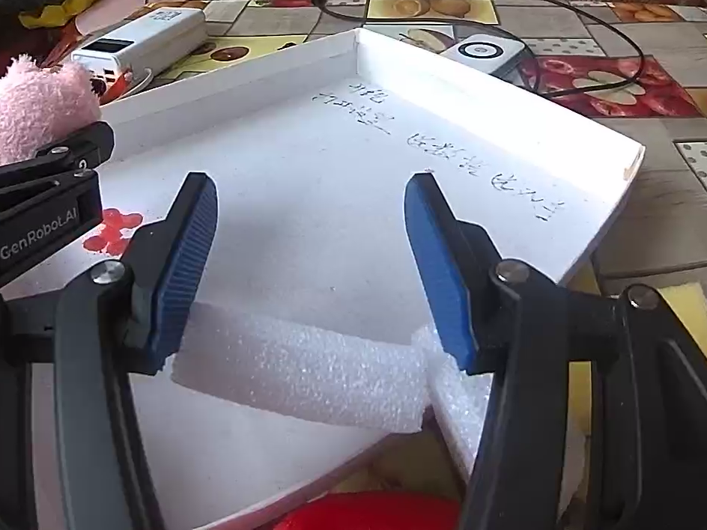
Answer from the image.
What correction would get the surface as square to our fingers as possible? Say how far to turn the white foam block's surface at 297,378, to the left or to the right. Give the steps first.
Normal (right, down, forward): x=0.16, y=-0.09, z=-0.98
Fingers: x=-0.09, y=-0.64, z=0.77
Result: Turn it 6° left.
